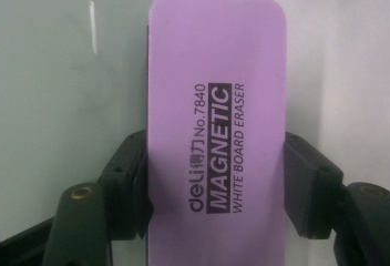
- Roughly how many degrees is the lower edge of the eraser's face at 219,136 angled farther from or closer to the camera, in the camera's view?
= 2° farther
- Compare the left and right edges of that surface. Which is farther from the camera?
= right
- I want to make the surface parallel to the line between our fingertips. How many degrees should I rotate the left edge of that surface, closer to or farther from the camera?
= turn it 4° farther from the camera
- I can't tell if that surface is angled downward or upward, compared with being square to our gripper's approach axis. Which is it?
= up
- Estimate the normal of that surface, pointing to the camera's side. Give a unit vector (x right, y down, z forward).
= x=0.09, y=0.02, z=-1.00
